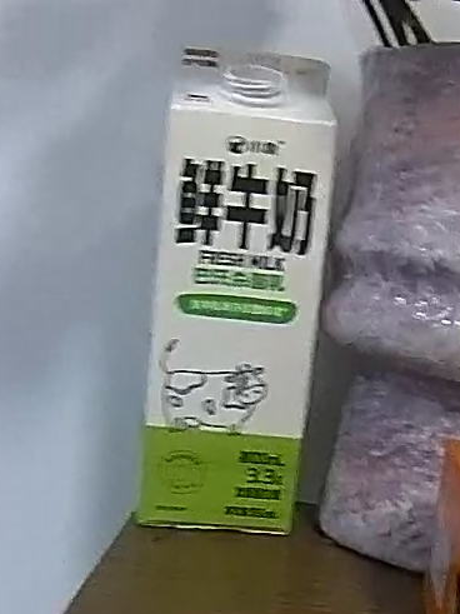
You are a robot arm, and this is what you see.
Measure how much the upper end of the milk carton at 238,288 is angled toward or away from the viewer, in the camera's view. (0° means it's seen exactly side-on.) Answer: toward by 3 degrees
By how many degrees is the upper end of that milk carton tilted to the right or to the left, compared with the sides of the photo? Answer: right by 6 degrees
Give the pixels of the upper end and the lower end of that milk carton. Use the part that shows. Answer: 261,52 and 212,530
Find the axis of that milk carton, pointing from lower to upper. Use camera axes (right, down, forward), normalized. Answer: x=0.10, y=-0.99, z=-0.07
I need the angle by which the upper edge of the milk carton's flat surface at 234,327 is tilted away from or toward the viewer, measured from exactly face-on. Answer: toward by 6 degrees
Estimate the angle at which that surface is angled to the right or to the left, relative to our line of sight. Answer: right by 5 degrees
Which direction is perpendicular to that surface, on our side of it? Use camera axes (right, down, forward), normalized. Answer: x=0.08, y=0.09, z=-0.99
